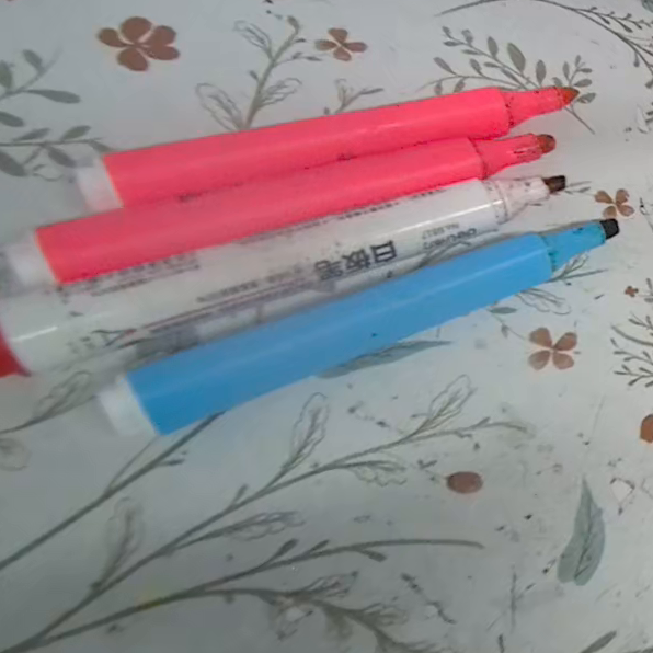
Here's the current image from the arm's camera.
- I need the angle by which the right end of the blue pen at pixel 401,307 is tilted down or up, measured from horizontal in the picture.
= Up by 21 degrees
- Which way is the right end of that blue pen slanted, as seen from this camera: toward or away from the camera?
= Away
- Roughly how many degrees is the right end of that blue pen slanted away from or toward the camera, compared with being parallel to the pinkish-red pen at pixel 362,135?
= Away by 1 degree
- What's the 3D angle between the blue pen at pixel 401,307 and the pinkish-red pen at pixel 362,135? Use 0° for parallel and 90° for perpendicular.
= 3 degrees
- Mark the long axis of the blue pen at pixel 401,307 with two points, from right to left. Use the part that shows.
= 618,225 and 108,420
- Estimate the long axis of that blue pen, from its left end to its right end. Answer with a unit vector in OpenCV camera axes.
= (0.91, -0.39, 0.09)
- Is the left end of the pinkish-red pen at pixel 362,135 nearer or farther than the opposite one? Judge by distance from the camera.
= Nearer
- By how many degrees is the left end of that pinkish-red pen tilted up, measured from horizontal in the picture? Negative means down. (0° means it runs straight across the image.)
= -11
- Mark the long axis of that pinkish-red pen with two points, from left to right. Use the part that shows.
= 79,189 and 577,95
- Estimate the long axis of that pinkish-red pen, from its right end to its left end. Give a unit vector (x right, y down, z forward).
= (-0.94, 0.34, -0.08)
